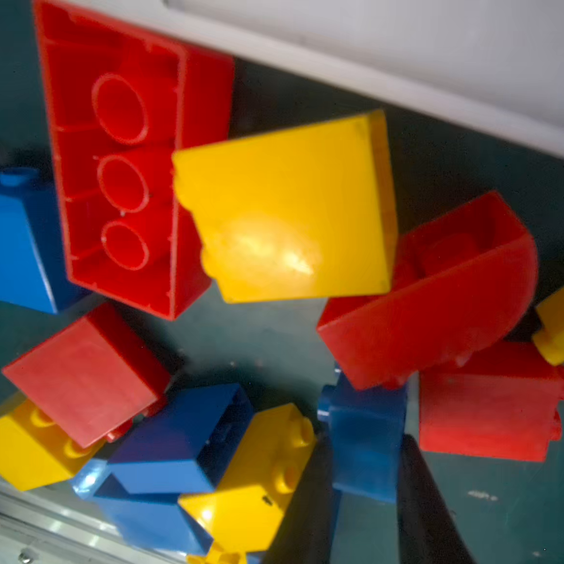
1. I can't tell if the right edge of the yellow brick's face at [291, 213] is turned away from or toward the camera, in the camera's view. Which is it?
Toward.
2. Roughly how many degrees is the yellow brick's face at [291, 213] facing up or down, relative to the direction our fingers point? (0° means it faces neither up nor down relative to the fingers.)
Up by 3 degrees.
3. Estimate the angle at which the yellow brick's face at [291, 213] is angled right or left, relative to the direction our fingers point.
Left by 10 degrees.
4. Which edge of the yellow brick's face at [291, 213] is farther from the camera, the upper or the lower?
Lower.
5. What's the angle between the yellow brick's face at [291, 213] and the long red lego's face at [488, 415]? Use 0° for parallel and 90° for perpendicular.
3 degrees.
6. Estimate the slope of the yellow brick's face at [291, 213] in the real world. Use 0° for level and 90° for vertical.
2 degrees.
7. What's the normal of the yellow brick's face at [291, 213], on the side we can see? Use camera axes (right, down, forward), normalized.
x=-0.35, y=0.43, z=-0.83
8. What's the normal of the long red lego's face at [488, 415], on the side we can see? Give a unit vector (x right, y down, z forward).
x=-0.33, y=0.46, z=-0.82
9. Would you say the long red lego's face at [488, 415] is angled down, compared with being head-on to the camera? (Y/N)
Y
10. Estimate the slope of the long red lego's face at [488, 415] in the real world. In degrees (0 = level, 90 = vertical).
1 degree.
